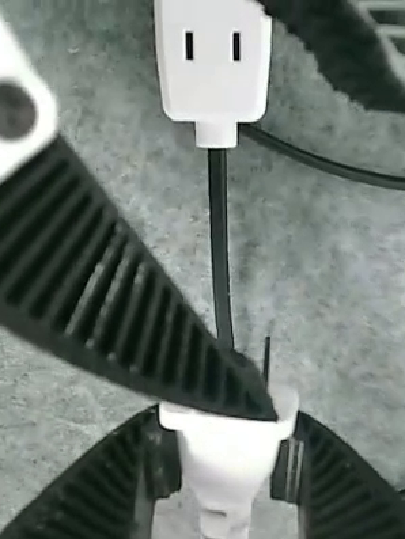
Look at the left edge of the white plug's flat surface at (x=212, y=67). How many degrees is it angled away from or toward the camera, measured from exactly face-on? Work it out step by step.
Normal (right, down, forward): [-0.07, 0.47, -0.88]
Result: away by 3°
